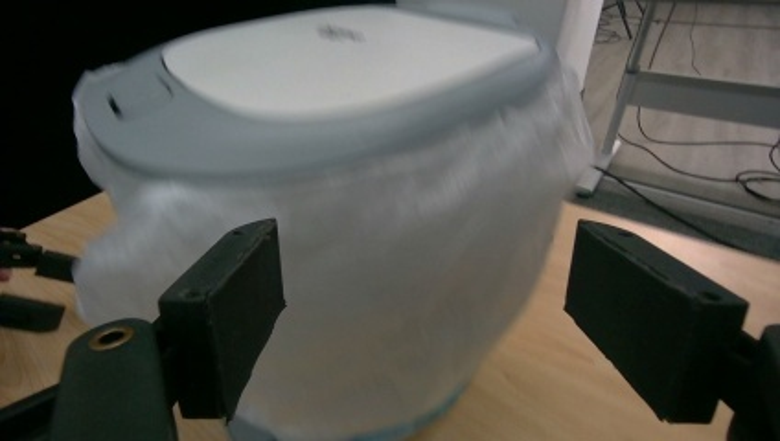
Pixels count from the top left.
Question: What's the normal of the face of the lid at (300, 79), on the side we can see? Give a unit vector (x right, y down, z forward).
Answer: x=-0.06, y=-0.76, z=-0.64

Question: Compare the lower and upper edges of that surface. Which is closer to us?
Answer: lower

